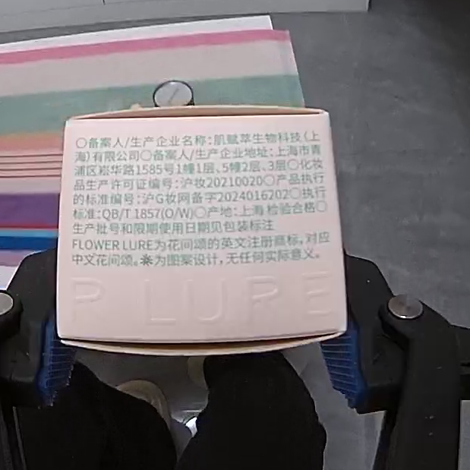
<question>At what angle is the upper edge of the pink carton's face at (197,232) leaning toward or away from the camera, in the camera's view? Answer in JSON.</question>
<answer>{"direction": "away", "degrees": 7}</answer>
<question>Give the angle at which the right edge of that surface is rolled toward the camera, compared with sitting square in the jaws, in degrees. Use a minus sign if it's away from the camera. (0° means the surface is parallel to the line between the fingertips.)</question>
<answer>1</answer>
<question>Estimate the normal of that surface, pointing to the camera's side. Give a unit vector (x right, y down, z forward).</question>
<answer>x=0.07, y=-0.11, z=-0.99</answer>
